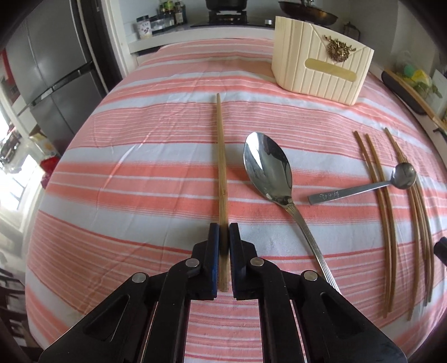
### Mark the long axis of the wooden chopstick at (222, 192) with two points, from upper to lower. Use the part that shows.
(219, 93) and (225, 291)

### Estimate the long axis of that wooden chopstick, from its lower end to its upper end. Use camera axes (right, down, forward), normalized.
(-0.03, -0.83, 0.55)

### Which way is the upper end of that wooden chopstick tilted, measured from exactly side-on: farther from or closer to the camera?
Farther.

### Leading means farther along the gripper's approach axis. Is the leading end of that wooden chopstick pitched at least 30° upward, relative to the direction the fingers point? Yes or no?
Yes.

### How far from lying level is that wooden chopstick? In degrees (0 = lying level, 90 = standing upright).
2°.

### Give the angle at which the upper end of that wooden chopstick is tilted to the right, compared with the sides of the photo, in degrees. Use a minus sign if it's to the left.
-2

